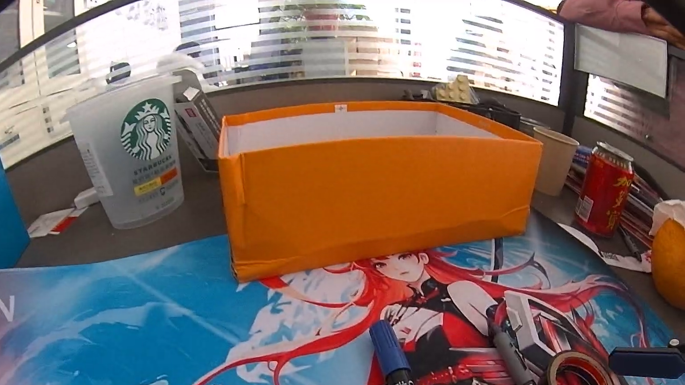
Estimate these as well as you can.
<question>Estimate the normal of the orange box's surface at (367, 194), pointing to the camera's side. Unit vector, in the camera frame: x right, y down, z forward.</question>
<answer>(0.28, 0.36, -0.89)</answer>
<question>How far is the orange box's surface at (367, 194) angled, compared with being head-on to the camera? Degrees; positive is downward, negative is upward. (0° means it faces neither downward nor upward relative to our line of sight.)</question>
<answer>23</answer>
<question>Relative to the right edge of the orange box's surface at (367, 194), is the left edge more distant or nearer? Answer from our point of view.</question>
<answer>nearer</answer>
